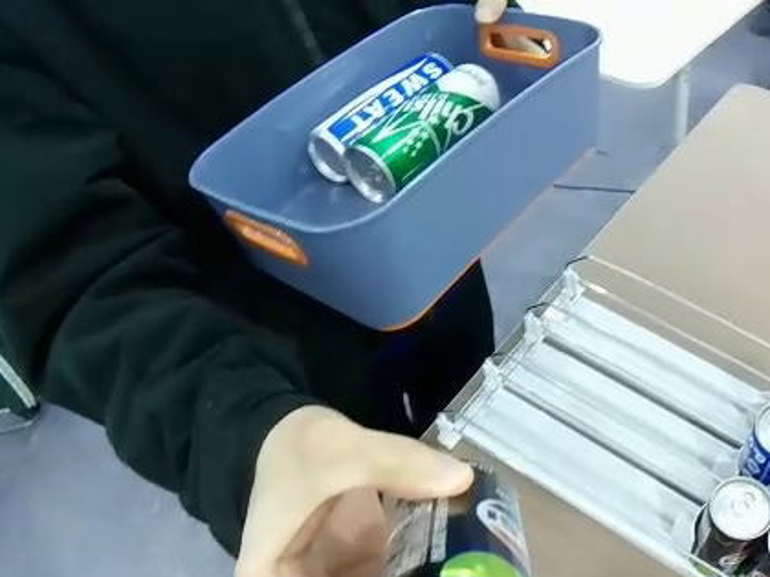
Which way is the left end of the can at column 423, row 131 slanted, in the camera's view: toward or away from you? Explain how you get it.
Ends: left column 356, row 189; right column 491, row 75
Axis, right to left (right, down, forward): x=-0.66, y=0.69, z=-0.31
Result: toward
